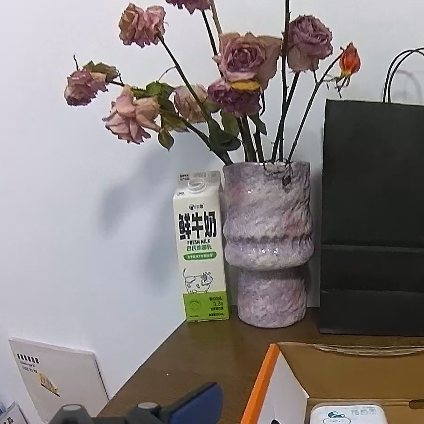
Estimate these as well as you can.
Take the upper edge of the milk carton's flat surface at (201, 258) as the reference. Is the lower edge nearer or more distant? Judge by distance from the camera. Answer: more distant
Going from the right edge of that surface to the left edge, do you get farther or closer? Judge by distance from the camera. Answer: farther
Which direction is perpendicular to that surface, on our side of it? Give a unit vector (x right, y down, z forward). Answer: x=-0.15, y=0.09, z=-0.98
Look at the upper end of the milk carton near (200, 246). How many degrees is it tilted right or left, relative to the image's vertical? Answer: left by 5°
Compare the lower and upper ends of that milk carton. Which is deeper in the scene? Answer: lower
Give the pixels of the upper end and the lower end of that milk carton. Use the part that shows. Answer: (195, 172) and (208, 321)
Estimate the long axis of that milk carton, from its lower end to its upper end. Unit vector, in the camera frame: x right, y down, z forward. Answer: x=-0.07, y=-0.99, z=-0.07
